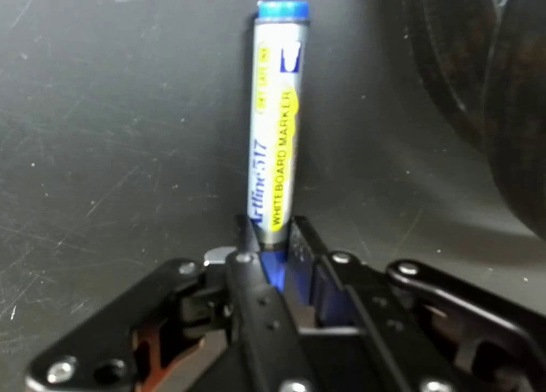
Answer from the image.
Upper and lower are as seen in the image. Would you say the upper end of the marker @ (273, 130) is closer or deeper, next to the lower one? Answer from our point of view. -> Closer.
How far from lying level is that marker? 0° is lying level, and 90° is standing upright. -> 0 degrees.
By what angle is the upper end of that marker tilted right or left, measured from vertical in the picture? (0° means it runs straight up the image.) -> 3 degrees right.
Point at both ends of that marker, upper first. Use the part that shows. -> (280, 0) and (267, 248)
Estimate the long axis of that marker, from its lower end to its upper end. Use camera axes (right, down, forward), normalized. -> [0.05, -0.92, -0.38]
